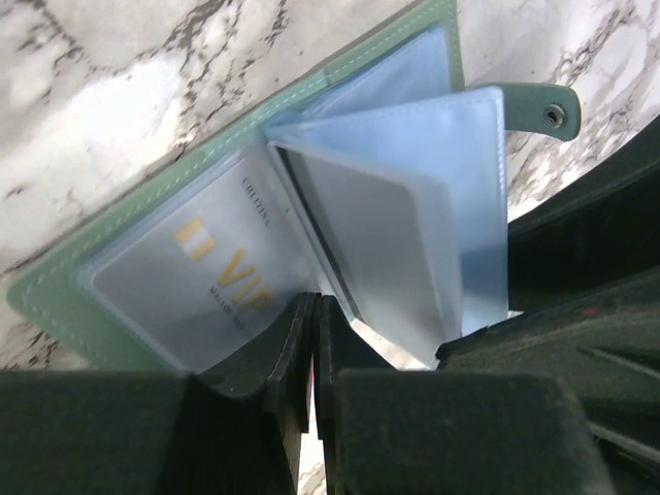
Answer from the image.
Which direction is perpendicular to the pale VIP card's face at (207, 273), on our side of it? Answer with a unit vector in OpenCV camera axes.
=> [0.55, 0.32, -0.77]
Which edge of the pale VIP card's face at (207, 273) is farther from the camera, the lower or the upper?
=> The lower edge.
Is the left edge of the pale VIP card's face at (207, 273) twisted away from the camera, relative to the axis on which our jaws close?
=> Nope.
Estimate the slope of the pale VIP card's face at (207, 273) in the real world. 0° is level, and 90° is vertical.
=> 6 deg.
